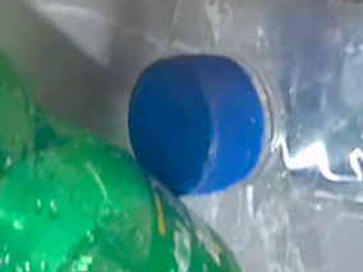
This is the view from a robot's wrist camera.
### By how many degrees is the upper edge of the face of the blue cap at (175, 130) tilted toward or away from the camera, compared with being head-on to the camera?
4° toward the camera

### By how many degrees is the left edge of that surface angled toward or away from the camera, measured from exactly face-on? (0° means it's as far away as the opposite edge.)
43° away from the camera

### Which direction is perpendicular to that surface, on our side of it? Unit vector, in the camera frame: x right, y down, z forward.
x=-0.68, y=0.06, z=-0.73

